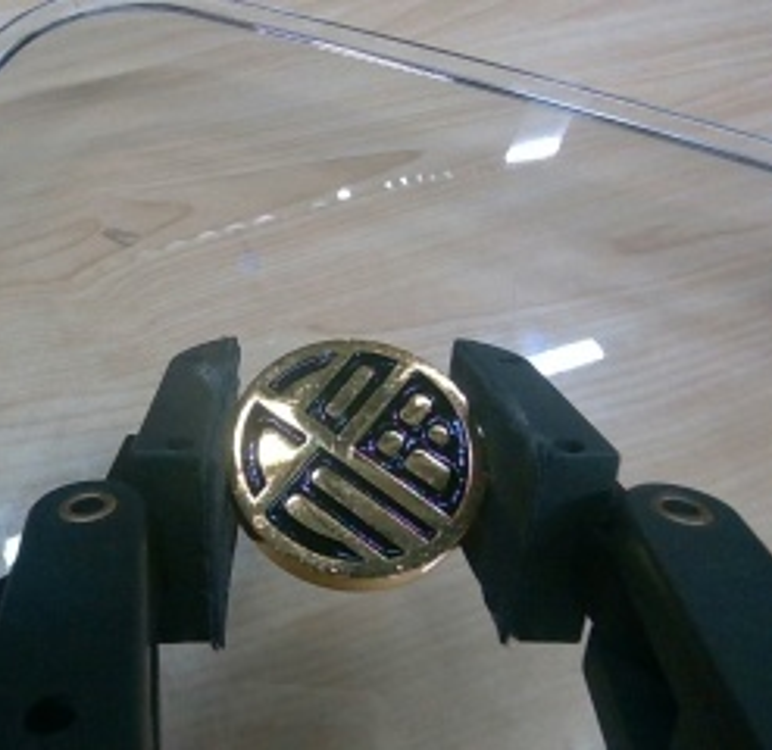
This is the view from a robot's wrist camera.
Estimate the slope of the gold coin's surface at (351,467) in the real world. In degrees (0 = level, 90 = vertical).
5°
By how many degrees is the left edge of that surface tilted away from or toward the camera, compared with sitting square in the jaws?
Away by 3°
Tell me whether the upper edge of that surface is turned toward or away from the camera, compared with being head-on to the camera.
Away
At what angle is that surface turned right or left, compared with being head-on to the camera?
Right by 3°
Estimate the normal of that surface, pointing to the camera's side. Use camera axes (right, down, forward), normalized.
x=0.09, y=-0.51, z=-0.85
